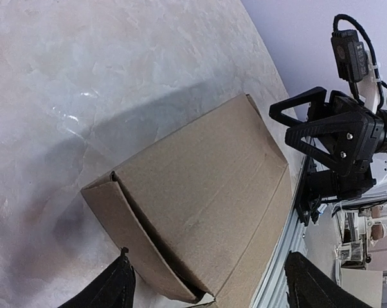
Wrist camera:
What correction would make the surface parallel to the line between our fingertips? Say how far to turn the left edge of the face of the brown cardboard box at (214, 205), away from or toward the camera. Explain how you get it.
Normal (right, down, forward): [0.65, -0.33, -0.68]
Line between the fingertips: [1.00, -0.02, -0.06]
Result: Turn it 44 degrees away from the camera.
